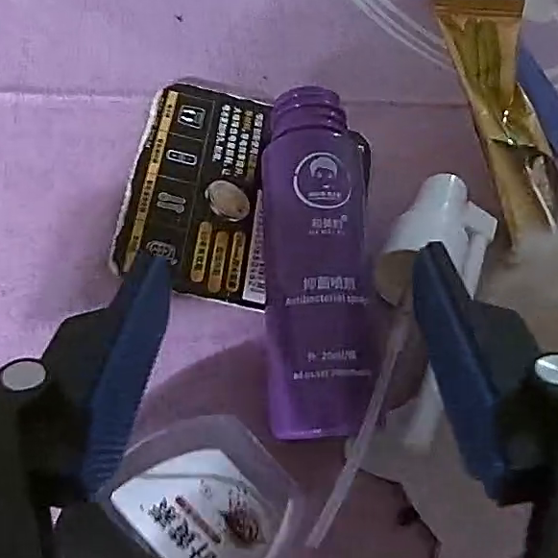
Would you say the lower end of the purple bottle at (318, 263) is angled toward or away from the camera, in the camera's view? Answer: Toward the camera
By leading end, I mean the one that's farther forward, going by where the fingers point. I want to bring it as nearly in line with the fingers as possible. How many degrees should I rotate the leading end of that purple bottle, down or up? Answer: Turn it down by 45°
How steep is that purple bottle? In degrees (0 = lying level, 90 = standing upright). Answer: 5°
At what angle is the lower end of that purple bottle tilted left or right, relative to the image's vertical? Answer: Right by 3°
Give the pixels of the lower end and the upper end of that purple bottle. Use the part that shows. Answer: (327, 438) and (308, 87)
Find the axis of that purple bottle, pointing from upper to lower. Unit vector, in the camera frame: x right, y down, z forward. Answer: (0.03, 0.97, -0.24)
